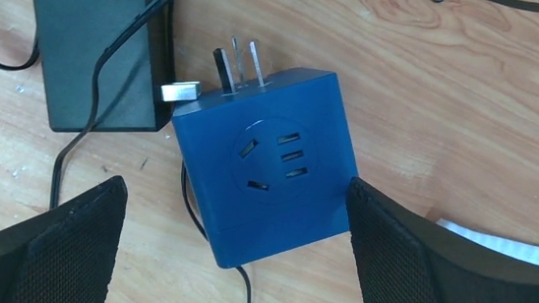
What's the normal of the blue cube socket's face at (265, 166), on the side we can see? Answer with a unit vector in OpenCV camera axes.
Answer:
(0.16, 0.24, -0.96)
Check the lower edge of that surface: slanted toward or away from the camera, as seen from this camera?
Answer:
Away
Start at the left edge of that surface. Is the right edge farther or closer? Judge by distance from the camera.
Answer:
Farther
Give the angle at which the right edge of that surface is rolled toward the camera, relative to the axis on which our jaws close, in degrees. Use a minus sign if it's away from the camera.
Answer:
-7
